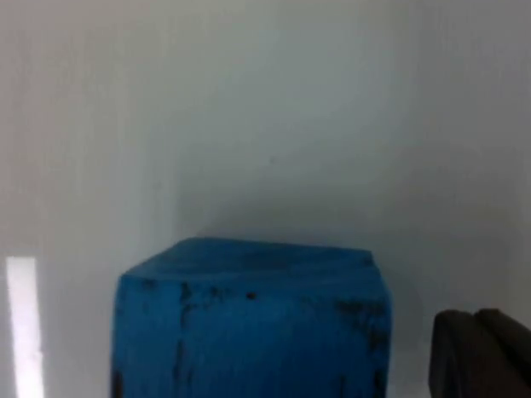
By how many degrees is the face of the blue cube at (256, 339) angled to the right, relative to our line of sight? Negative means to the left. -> -10
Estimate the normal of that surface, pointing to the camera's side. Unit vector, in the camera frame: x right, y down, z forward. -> (-0.15, -0.03, -0.99)
